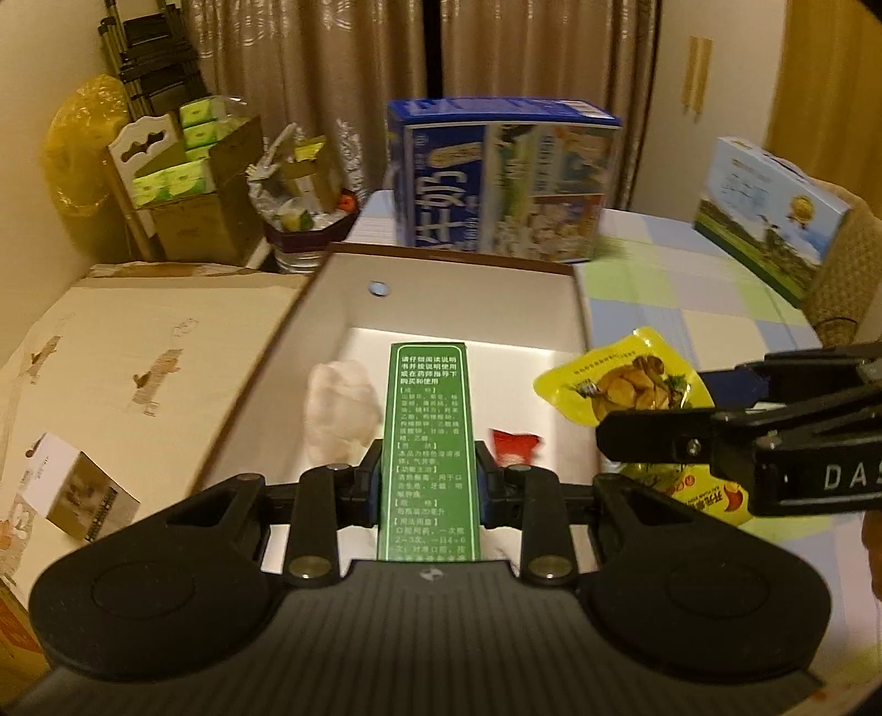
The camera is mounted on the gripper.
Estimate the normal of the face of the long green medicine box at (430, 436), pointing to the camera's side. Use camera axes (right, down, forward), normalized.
x=0.00, y=-0.66, z=-0.76
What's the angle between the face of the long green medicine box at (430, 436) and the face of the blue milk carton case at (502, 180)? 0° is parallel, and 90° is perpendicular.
90 degrees
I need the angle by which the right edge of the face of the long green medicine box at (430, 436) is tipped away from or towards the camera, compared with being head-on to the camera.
Towards by 1 degree
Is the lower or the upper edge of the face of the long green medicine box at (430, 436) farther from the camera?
Upper
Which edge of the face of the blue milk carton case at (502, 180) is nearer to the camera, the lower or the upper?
Upper
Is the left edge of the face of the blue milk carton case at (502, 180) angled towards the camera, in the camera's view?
Yes
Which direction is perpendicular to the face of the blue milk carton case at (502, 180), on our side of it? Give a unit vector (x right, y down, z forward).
x=0.26, y=0.73, z=-0.64
